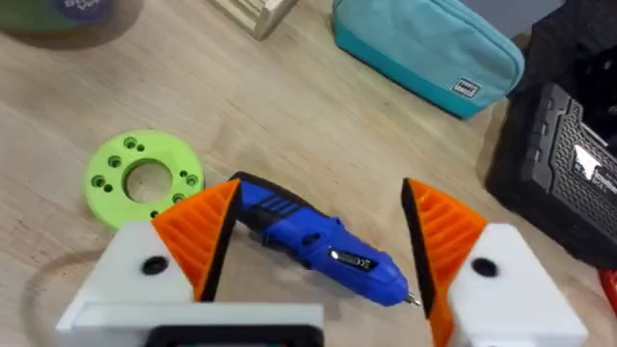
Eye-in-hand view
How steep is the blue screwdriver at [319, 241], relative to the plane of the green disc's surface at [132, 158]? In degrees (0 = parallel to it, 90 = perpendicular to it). 6°
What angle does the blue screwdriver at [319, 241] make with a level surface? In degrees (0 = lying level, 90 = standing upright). 6°
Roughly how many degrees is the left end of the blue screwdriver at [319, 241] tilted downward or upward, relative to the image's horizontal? up by 33°
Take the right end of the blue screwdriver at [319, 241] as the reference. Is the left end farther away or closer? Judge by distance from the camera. closer
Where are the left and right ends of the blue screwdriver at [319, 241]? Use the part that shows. [228, 182] and [419, 306]
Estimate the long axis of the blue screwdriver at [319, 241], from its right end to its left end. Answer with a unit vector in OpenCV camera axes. (-0.83, -0.55, -0.10)
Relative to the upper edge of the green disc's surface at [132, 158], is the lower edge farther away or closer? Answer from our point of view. closer
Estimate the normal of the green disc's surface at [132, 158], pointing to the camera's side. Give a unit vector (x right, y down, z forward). (0.36, -0.19, -0.91)
